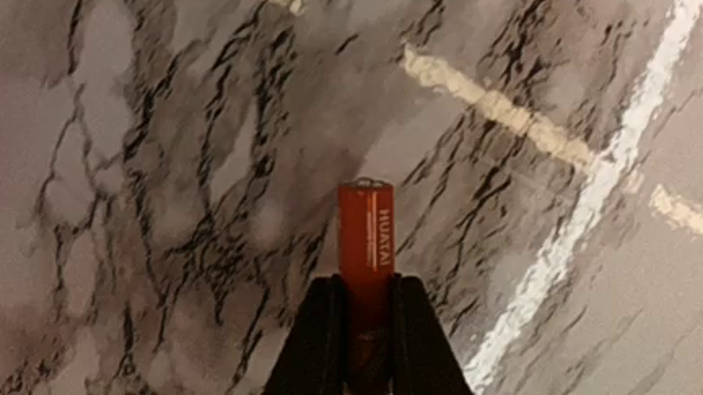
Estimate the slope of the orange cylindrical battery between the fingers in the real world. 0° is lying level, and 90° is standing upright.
13 degrees
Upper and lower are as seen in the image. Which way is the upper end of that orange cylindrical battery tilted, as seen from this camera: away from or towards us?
towards
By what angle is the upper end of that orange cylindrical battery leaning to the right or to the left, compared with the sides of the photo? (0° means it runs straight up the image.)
2 degrees left
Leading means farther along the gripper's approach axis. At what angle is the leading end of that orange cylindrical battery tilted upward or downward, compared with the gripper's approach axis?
52 degrees up
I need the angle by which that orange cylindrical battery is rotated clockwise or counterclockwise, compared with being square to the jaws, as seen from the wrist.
1 degree CCW
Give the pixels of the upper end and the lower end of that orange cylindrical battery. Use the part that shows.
<364, 179> and <370, 394>
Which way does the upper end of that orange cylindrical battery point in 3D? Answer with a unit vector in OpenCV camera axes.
x=-0.02, y=-1.00, z=-0.08
